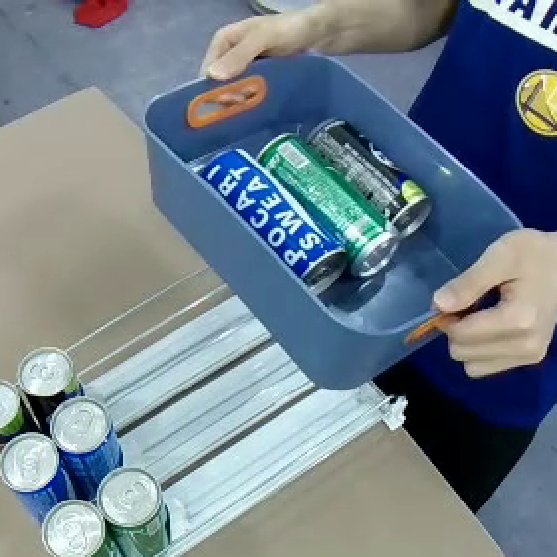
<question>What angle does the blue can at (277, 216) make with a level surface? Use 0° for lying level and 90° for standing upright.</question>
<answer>5°.</answer>
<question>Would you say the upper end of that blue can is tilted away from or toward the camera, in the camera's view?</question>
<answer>Away.</answer>
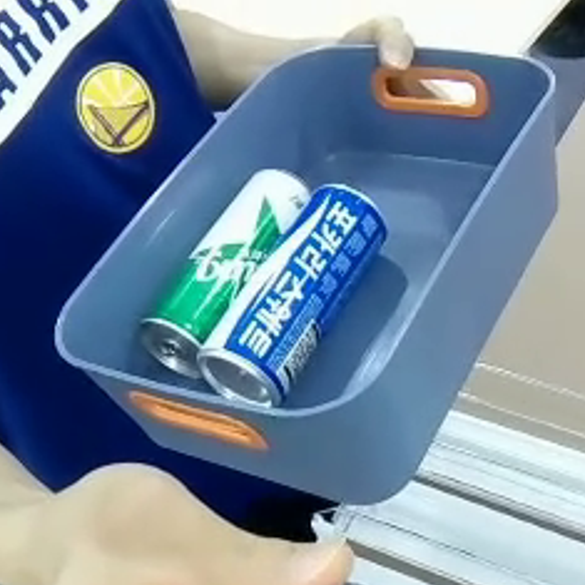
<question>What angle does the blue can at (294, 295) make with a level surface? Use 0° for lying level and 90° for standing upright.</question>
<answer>0°.</answer>
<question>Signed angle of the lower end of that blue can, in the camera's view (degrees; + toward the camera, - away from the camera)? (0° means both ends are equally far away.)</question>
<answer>29</answer>
